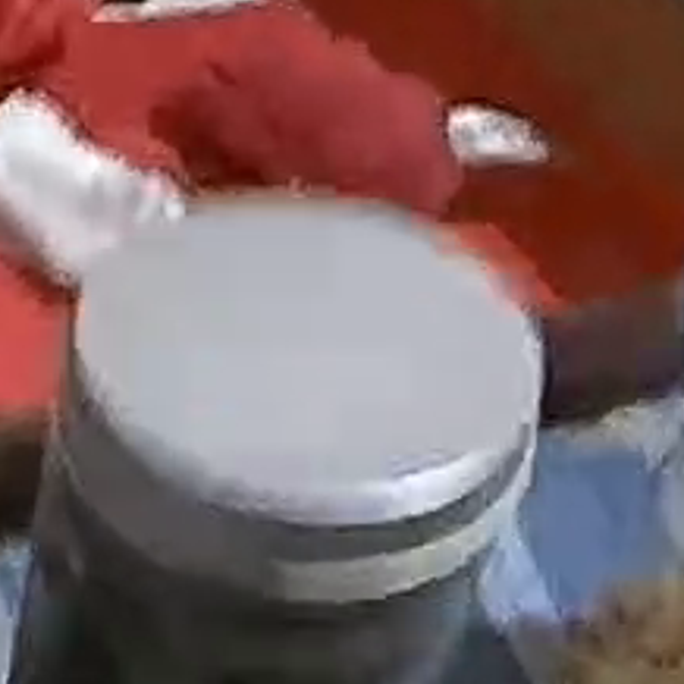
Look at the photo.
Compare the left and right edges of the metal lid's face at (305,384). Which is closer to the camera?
the left edge
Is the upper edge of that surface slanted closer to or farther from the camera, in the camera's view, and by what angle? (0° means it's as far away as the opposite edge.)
farther from the camera by 48°
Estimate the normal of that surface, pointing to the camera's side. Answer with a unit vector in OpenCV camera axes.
[0.15, -0.74, -0.65]
